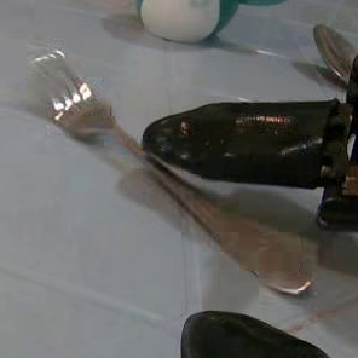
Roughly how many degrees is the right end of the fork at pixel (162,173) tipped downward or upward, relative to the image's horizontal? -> 38° down
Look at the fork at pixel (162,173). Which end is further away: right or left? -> left
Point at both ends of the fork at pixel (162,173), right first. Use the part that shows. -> (308,287) and (27,68)
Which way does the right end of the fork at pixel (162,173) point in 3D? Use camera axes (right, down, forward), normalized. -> [0.68, 0.56, -0.47]
